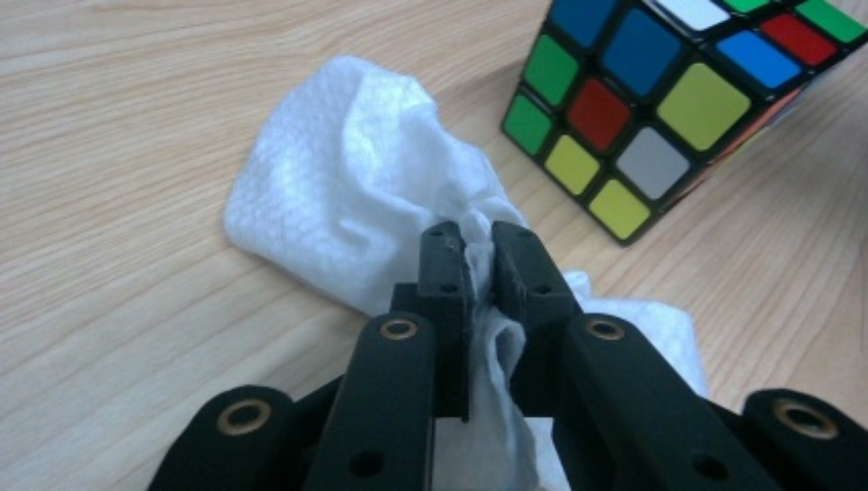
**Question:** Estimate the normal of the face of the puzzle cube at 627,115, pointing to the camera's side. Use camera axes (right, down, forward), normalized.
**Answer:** (-0.74, 0.47, -0.48)

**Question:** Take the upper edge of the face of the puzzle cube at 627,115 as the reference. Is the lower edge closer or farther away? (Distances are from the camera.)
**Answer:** Farther away

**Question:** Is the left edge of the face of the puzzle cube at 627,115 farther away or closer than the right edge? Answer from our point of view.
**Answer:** Farther away

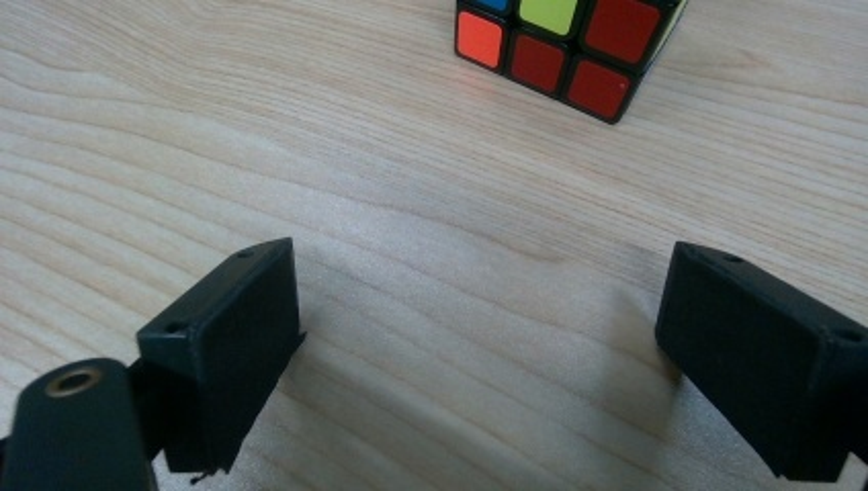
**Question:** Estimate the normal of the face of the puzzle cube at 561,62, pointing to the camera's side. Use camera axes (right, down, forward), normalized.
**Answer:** (-0.53, 0.74, -0.42)

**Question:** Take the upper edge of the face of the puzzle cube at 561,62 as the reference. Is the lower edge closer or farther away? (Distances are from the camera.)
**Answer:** Farther away

